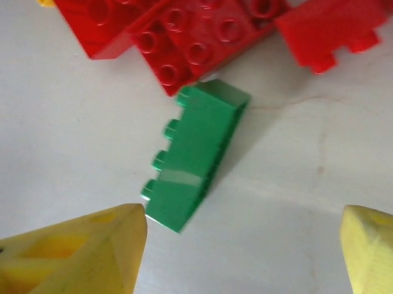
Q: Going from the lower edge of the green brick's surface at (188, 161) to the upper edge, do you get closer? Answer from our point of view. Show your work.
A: Normal (right, down, forward): [-0.35, 0.31, -0.89]
Result: yes
